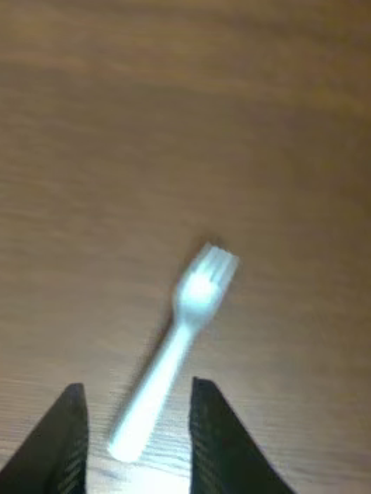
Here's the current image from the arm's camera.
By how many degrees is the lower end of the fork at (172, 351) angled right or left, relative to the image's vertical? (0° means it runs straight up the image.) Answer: left by 26°
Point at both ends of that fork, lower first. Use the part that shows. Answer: (118, 460) and (222, 250)
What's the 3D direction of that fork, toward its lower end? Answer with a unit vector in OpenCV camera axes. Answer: (-0.44, 0.90, -0.02)
